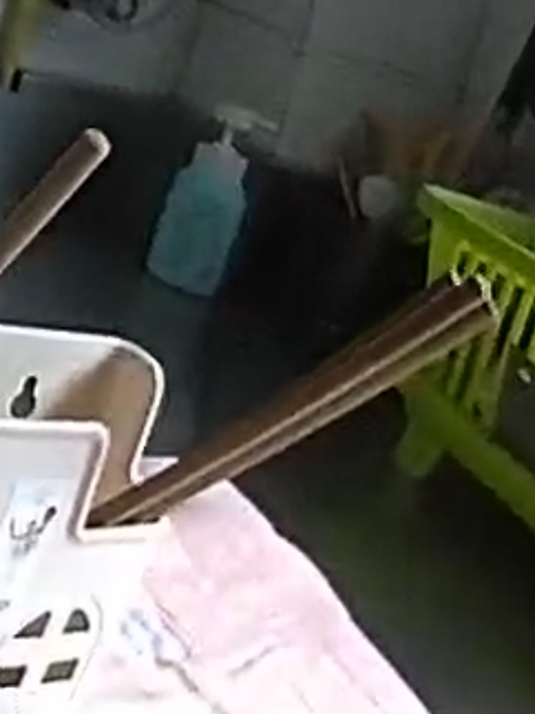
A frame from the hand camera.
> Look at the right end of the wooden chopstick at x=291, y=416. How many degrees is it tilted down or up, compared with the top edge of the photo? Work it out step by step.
Ends: right x=486, y=291; left x=88, y=533
Result: 31 degrees up
